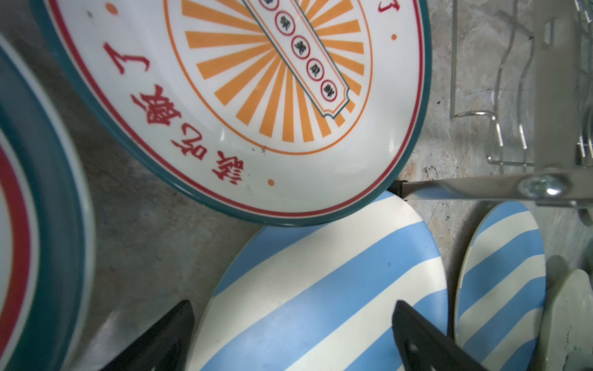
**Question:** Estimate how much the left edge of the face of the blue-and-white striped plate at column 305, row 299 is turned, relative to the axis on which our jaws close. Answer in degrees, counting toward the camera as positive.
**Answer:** 24

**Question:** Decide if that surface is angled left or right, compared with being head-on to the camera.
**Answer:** right

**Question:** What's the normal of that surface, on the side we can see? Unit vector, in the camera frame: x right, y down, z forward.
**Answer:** x=0.44, y=0.01, z=-0.90

